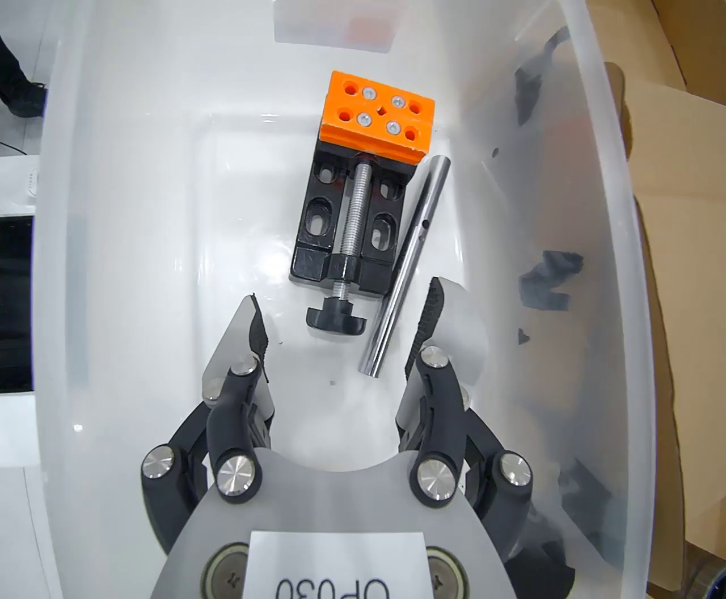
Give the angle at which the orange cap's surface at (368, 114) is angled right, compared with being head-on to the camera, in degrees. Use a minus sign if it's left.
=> 13
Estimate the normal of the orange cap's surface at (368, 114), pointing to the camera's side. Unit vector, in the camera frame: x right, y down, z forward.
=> x=0.17, y=0.00, z=-0.99
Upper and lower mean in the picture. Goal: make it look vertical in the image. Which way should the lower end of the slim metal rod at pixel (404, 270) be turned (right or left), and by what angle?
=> Turn it 19° right.
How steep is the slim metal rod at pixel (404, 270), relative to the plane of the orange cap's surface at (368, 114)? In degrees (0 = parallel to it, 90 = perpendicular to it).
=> 1°.
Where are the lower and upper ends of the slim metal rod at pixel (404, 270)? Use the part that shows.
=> (367, 375) and (442, 156)
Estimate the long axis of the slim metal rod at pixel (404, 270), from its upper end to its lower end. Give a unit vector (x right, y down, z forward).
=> x=-0.34, y=0.94, z=-0.07
